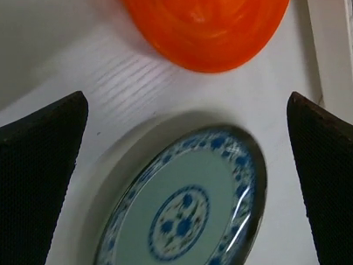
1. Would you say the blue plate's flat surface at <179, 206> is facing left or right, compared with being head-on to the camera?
right
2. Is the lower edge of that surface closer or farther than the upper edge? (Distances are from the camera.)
farther
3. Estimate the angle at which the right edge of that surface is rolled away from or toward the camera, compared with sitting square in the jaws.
42 degrees away
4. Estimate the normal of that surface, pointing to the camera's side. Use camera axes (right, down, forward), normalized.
[0.61, 0.34, -0.71]
